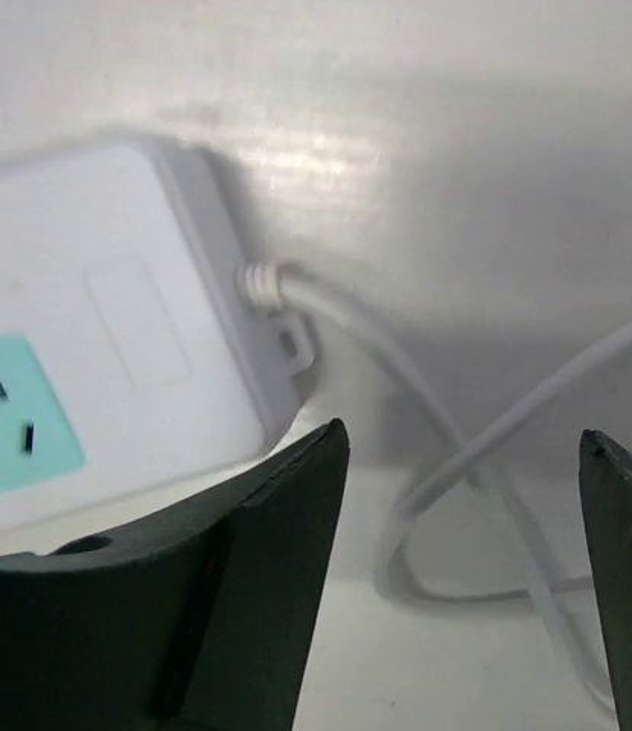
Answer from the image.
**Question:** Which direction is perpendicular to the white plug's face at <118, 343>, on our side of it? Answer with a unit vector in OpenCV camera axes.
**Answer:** [-0.18, 0.24, -0.95]

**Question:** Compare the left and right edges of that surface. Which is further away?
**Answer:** the left edge

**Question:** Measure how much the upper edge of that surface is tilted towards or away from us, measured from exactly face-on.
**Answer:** towards us by 13 deg

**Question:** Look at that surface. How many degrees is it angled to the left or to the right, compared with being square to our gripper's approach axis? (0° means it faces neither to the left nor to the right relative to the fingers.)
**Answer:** to the right by 7 deg

